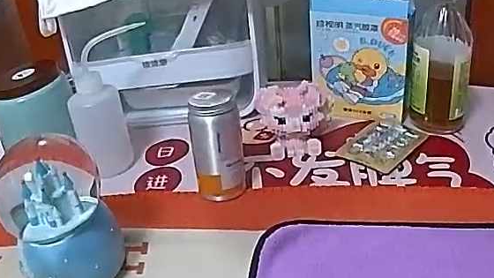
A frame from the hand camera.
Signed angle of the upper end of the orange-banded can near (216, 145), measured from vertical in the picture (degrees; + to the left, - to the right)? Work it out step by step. Ends: upper (209, 90); lower (224, 200)
Result: 8
